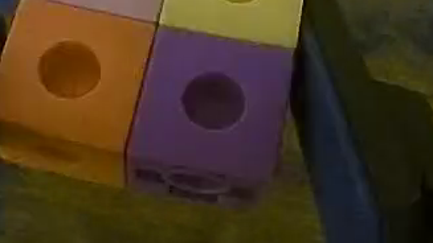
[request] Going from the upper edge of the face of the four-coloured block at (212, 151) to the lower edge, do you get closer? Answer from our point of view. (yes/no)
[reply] yes
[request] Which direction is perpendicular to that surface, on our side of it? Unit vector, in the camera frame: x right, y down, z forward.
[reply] [0.07, -0.36, -0.93]
